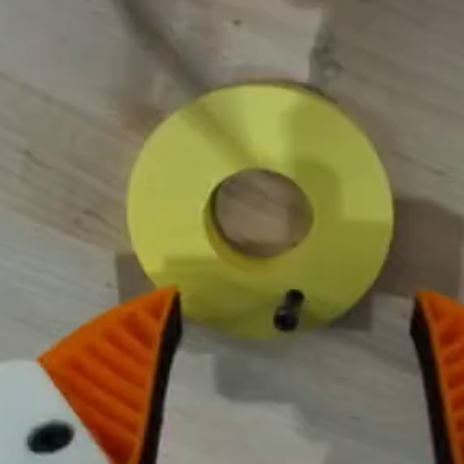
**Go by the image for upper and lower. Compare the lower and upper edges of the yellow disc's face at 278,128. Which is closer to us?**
the upper edge

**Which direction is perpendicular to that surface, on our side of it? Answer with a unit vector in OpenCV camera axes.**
x=-0.12, y=0.35, z=-0.93

